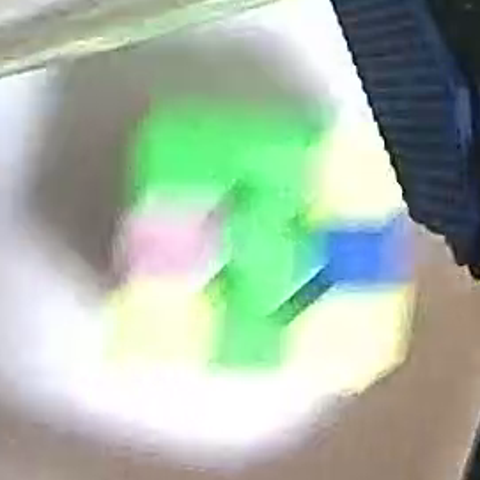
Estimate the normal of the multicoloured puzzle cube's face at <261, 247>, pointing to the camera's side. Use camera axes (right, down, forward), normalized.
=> (0.12, 0.15, -0.98)
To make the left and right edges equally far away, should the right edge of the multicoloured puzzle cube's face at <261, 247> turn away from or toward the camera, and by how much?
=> Turn it 8° toward the camera.
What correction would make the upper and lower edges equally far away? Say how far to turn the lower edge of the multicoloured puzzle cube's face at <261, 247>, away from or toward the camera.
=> Turn it 9° toward the camera.
